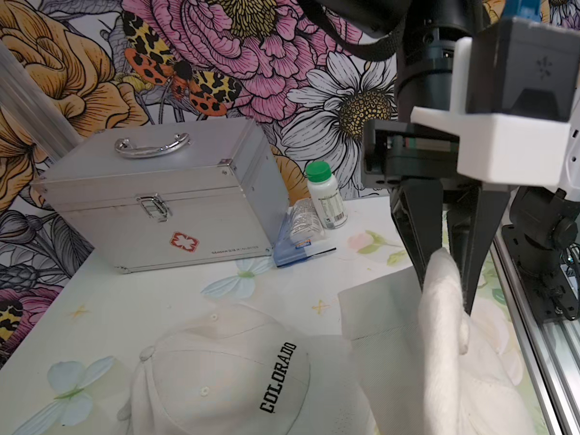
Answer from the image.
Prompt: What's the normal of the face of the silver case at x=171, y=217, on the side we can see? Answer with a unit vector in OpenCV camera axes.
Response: [-0.18, 0.61, -0.77]

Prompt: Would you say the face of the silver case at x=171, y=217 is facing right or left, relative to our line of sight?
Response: Left.

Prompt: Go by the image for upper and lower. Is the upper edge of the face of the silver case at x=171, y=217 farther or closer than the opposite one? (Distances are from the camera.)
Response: Closer.

